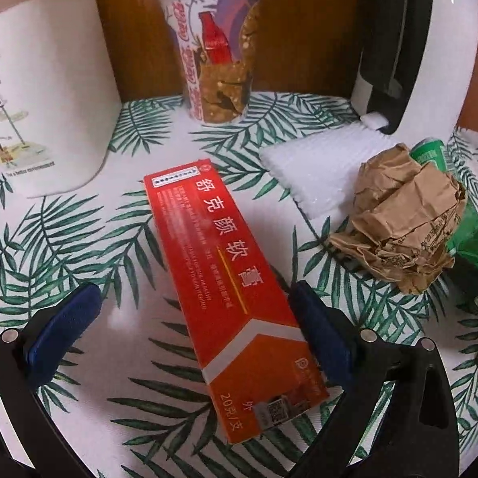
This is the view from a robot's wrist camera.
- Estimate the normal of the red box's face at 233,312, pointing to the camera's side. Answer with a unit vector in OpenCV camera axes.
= [0.05, -0.53, -0.85]
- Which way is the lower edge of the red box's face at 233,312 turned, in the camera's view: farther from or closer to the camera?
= Closer to the camera.
